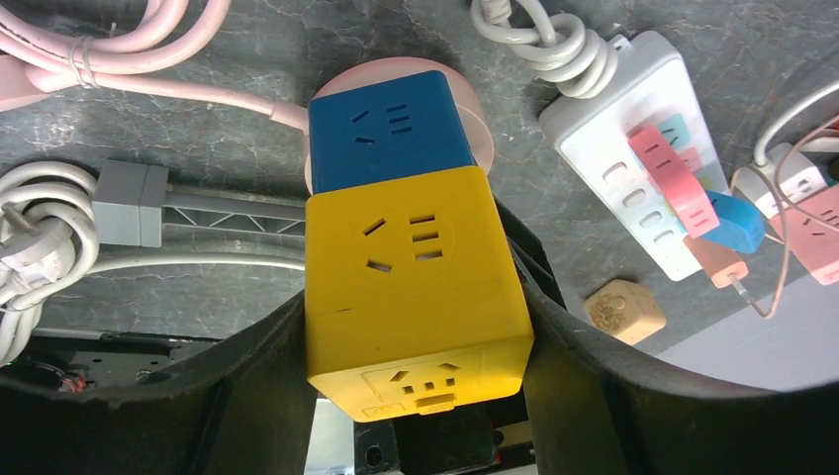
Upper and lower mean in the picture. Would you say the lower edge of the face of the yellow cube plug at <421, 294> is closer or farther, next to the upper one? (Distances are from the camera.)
closer

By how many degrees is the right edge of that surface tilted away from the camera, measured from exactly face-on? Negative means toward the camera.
-5

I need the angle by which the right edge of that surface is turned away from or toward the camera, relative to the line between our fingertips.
toward the camera by 4 deg

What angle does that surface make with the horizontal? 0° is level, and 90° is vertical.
83 deg

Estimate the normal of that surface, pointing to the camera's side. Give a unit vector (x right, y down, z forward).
x=-0.08, y=-0.50, z=-0.86

